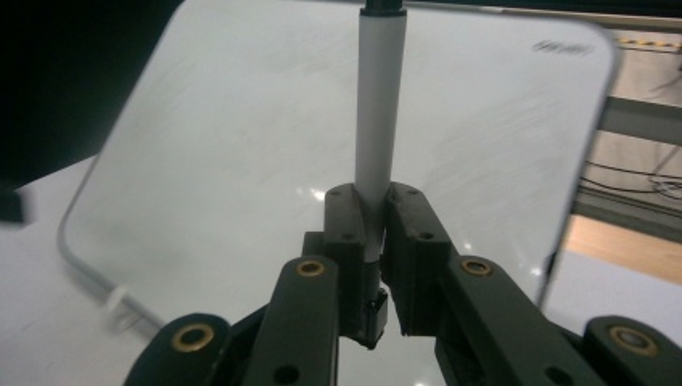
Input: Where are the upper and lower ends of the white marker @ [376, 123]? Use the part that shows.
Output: [385, 0] and [368, 231]
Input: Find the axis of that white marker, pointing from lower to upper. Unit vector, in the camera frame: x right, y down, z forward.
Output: (0.01, -0.85, -0.52)
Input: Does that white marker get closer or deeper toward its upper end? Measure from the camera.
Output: closer
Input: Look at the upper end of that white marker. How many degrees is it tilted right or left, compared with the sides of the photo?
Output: right by 4 degrees
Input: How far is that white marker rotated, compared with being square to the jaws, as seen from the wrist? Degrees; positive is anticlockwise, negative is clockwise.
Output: 0
